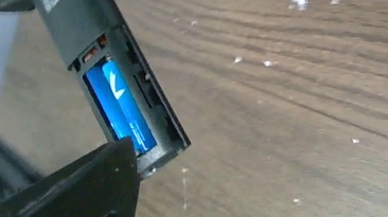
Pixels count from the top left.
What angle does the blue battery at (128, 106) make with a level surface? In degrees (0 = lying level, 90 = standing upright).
13°

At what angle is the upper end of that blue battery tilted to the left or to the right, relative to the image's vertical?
26° to the left

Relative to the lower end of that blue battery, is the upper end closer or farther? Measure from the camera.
Farther

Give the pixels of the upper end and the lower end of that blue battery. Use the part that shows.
(106, 61) and (149, 149)

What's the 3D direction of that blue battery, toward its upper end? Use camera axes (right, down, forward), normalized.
[-0.46, -0.86, 0.22]

